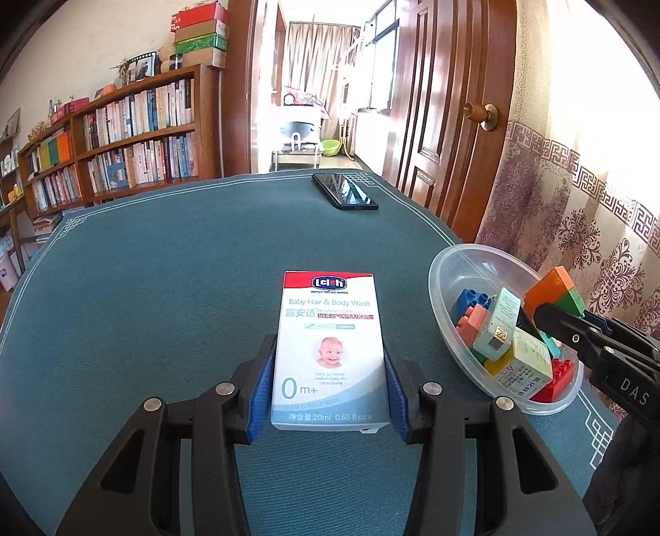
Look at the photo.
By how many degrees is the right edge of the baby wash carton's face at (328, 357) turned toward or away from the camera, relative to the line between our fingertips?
Away from the camera by 3 degrees.
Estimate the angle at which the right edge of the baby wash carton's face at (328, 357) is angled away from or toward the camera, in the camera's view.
Away from the camera by 5 degrees.
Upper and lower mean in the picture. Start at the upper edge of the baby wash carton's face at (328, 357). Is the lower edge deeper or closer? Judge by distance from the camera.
Closer.
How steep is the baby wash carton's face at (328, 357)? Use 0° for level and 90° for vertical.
10 degrees.
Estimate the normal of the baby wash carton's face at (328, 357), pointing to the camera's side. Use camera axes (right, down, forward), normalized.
(0.08, -0.64, -0.76)
